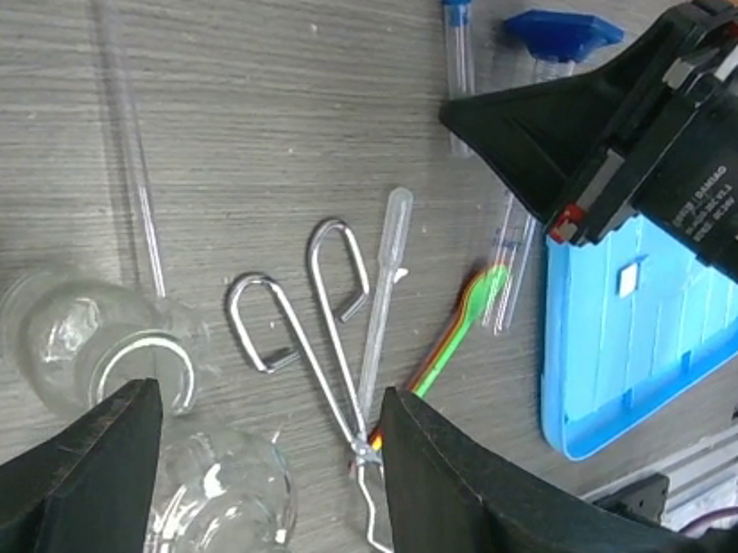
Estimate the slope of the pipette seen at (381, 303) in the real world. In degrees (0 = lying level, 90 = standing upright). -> 1 degree
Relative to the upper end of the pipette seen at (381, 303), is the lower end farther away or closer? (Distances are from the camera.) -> farther away
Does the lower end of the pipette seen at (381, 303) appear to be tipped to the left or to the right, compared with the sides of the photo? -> to the left
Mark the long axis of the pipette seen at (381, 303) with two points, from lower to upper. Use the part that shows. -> (361, 418) and (402, 188)
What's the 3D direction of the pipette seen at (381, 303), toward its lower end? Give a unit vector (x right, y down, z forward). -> (-0.17, 0.98, 0.12)
